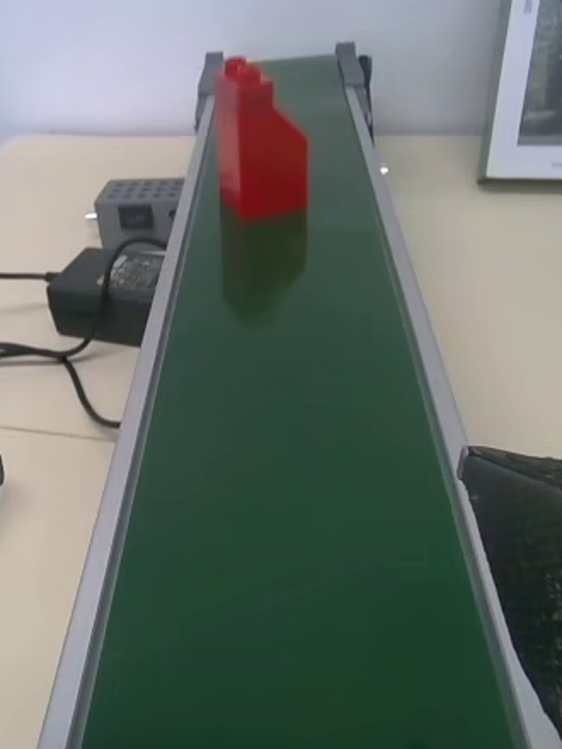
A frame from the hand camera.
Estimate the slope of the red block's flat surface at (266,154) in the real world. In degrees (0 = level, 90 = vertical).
89°.

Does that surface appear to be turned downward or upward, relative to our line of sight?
Down.

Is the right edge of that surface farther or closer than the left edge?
Farther.

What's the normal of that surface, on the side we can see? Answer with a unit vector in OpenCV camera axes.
x=0.32, y=0.56, z=-0.76

